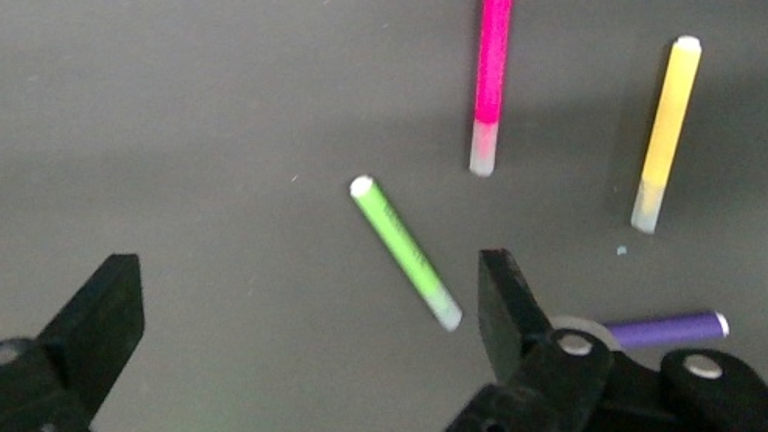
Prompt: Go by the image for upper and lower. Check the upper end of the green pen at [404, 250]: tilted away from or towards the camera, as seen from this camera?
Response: Towards

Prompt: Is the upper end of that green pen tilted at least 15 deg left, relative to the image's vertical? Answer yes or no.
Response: Yes

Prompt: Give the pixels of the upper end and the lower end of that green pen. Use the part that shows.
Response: [355, 178] and [457, 327]

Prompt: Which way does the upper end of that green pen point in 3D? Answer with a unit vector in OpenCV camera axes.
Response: (-0.50, -0.71, -0.49)

